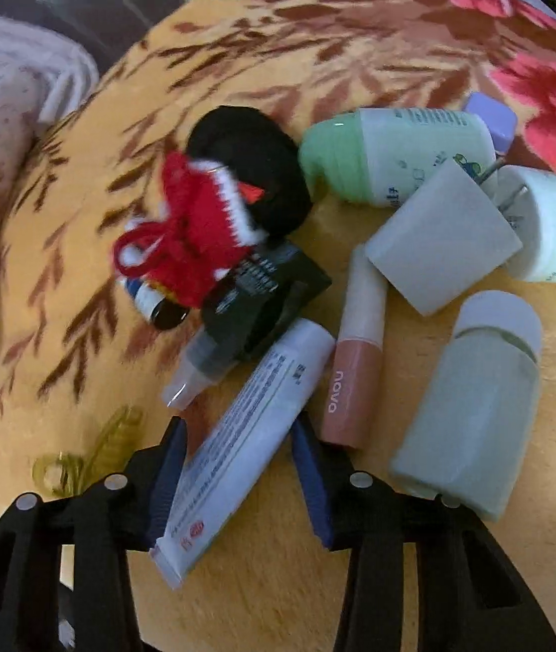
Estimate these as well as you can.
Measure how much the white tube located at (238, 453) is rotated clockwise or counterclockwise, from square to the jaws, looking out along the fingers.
34° clockwise.
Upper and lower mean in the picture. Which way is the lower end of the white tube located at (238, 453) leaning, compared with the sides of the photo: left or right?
Left.
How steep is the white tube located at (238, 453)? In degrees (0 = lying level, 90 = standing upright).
15°.
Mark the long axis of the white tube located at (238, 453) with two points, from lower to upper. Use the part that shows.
(154, 576) and (315, 323)
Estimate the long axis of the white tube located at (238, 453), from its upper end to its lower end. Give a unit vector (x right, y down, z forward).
x=-0.49, y=0.82, z=-0.30
